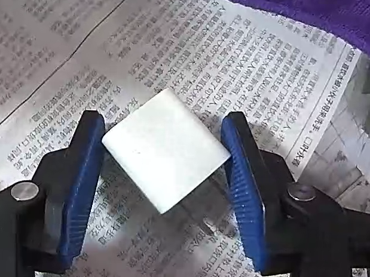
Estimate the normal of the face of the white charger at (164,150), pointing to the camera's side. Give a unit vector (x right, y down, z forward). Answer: (0.04, -0.24, -0.97)
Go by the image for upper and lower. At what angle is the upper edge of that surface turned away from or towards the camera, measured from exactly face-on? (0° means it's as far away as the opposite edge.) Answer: Away from the camera by 12°
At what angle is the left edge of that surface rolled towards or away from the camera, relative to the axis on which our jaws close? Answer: Away from the camera by 1°
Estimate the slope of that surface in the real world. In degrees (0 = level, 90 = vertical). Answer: 4°
